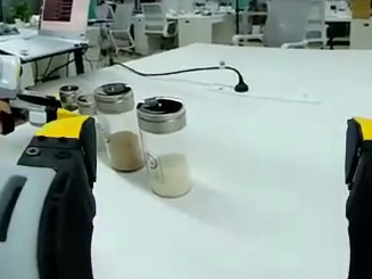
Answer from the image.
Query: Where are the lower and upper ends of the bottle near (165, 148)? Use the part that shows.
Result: (173, 197) and (158, 97)
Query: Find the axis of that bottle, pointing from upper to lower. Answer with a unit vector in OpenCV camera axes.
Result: x=0.07, y=0.85, z=0.51
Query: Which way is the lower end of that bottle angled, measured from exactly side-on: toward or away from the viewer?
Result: Away.
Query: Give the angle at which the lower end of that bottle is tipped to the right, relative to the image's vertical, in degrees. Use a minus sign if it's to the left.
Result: 9
